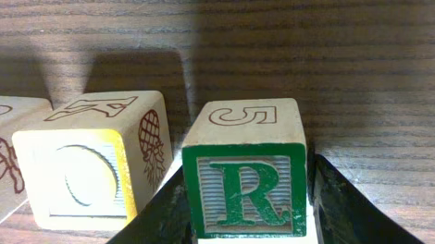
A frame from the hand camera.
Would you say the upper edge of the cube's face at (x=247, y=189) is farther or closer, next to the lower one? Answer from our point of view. Closer
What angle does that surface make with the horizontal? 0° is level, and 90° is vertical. 4 degrees
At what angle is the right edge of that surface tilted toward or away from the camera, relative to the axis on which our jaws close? Toward by 1 degree
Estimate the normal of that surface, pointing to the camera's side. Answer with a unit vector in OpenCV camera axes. [-0.12, 0.35, -0.93]
